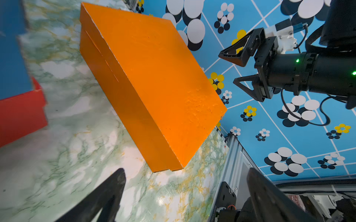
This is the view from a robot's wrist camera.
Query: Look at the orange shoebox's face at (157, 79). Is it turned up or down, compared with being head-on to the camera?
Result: Up.
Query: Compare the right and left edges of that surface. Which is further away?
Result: Right.
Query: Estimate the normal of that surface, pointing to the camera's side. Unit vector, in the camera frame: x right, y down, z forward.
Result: x=0.59, y=-0.39, z=-0.71
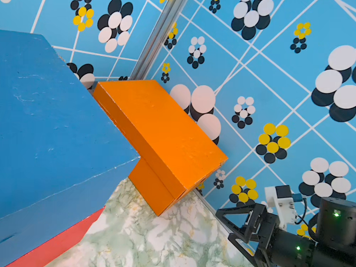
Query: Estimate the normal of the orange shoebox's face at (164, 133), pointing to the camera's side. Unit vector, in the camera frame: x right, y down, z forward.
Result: x=0.56, y=-0.68, z=-0.47
